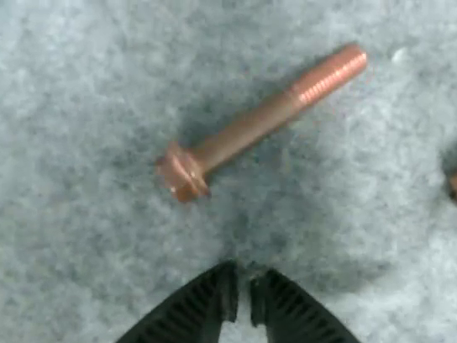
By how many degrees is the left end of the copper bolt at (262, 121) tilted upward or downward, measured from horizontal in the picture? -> downward by 34°
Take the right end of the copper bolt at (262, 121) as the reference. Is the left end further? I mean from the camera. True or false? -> false
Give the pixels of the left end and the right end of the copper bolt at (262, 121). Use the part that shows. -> (166, 185) and (364, 51)
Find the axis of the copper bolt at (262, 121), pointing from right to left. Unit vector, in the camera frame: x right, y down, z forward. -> [-0.82, 0.56, -0.07]
